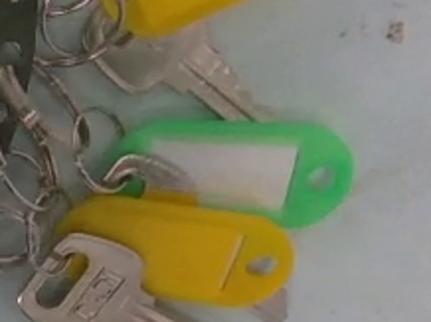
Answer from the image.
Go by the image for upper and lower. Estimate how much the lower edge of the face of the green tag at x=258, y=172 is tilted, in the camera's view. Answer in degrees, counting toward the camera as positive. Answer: -17
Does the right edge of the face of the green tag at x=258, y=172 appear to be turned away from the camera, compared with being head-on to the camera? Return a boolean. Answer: true
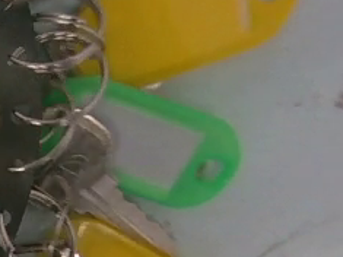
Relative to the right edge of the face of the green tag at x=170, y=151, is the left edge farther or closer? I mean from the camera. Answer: closer
